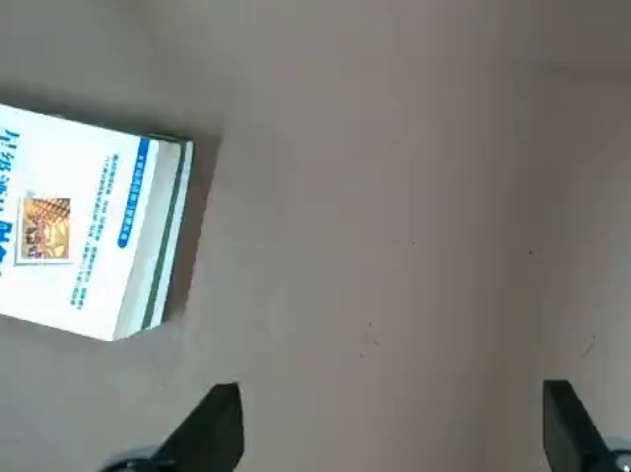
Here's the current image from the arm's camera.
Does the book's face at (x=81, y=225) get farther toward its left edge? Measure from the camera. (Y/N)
Y

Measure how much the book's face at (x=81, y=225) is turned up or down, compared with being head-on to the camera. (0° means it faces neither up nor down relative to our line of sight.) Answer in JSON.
{"direction": "down", "degrees": 1}

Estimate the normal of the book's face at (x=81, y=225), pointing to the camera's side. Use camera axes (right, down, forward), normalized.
x=-0.22, y=0.04, z=-0.97

